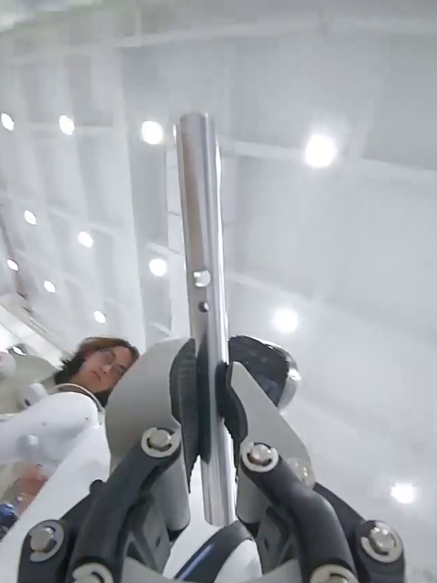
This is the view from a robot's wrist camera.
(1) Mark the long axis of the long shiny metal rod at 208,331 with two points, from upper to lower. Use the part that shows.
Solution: 197,112 and 218,526
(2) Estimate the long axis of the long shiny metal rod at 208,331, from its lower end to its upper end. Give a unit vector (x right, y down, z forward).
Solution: [-0.05, -1.00, 0.06]
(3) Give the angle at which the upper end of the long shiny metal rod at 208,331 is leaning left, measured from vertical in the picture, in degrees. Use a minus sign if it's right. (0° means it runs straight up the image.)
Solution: 3
